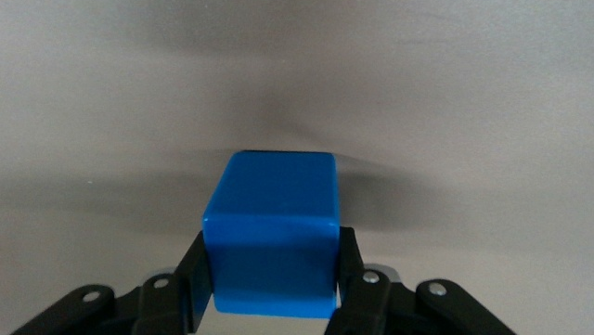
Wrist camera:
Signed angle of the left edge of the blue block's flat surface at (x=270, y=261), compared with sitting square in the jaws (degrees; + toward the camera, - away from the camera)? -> -4
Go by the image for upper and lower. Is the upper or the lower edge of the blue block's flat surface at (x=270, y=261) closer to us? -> Upper.
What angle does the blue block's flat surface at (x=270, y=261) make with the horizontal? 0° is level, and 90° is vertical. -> 7°.
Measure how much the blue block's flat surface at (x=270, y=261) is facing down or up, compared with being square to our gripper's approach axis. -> 9° down.
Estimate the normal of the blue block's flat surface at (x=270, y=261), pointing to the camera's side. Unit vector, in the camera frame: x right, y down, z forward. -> x=-0.07, y=0.41, z=-0.91
